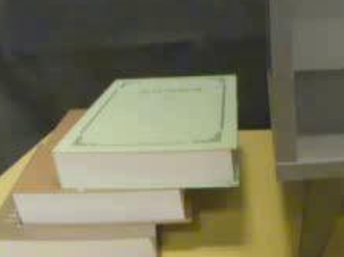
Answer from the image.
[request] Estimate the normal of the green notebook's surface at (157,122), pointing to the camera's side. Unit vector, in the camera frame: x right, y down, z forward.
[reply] (-0.08, -0.93, -0.37)
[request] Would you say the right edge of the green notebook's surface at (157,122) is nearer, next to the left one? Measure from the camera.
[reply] Yes.
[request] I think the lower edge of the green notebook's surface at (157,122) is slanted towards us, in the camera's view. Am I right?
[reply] Yes.
